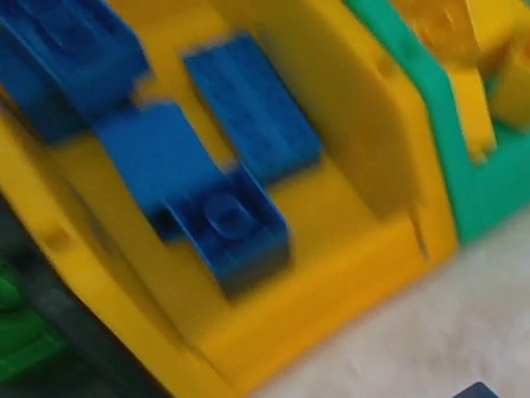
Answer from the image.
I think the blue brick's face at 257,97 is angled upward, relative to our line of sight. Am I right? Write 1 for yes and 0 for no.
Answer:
1
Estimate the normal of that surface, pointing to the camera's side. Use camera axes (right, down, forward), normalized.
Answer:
(-0.07, -0.46, -0.88)
